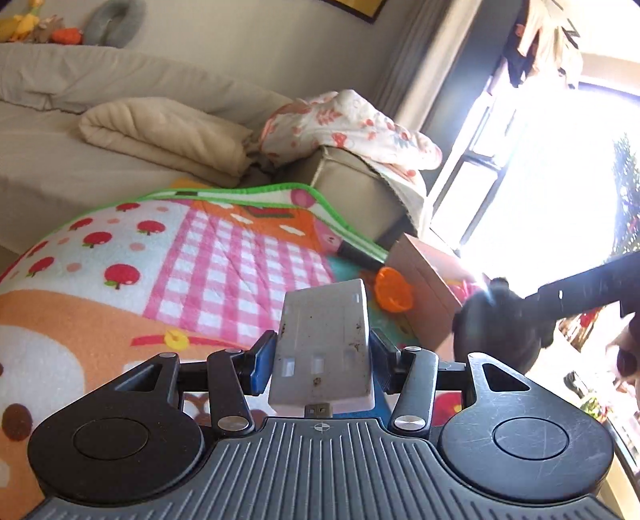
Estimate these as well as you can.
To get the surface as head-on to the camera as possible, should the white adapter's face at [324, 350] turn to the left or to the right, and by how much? Turn it 12° to the right
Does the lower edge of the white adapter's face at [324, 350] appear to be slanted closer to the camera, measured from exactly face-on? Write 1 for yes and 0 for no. 1
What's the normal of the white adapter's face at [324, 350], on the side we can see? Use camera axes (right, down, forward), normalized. x=-0.19, y=-0.76, z=-0.62
